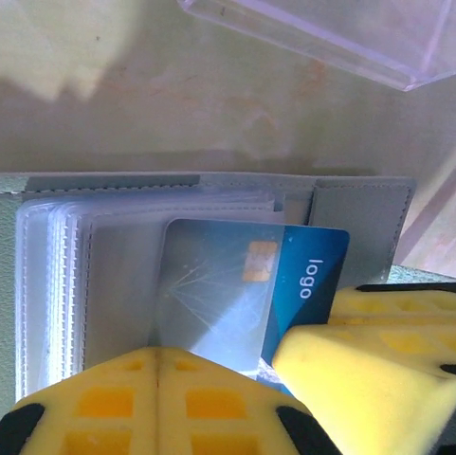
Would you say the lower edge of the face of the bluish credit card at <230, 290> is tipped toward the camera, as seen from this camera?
No.

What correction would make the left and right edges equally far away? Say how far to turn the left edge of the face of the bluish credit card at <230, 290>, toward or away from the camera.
Turn it 33° away from the camera.

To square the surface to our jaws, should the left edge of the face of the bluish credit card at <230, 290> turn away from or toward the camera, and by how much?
Turn it 20° away from the camera.

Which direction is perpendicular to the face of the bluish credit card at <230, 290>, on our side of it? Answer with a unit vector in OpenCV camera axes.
(0.50, 0.26, -0.82)

